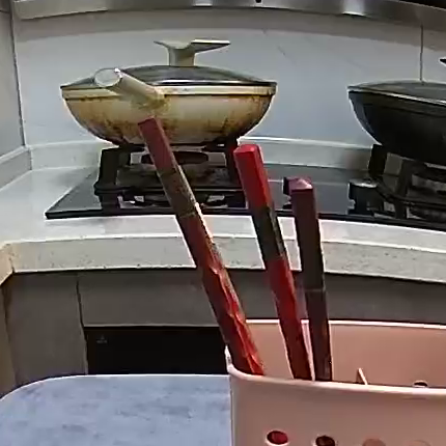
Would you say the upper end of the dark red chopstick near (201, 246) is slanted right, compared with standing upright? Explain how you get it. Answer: Ends: upper (145, 118); lower (252, 377)
Axis, lower to upper (right, down, forward): x=-0.33, y=-0.90, z=-0.27
Up: x=-0.02, y=-0.97, z=-0.23
Result: no
